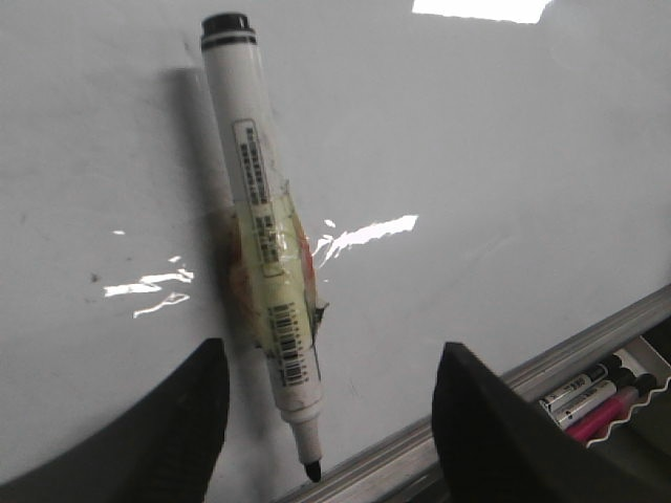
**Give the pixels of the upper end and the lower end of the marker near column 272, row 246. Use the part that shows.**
column 225, row 14 and column 317, row 480

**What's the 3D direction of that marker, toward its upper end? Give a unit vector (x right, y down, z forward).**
x=-0.17, y=-0.97, z=-0.19

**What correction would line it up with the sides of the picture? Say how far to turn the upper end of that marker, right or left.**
Turn it 11° right.

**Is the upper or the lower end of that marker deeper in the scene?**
The lower end.

